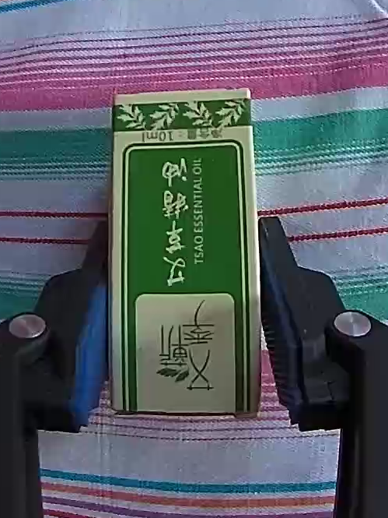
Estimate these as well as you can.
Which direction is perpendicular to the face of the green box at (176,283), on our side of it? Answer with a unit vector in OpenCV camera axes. x=-0.08, y=-0.03, z=-1.00
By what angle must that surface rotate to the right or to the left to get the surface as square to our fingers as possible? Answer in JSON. {"turn": "right", "degrees": 7}
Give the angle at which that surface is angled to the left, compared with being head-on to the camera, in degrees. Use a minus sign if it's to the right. 6
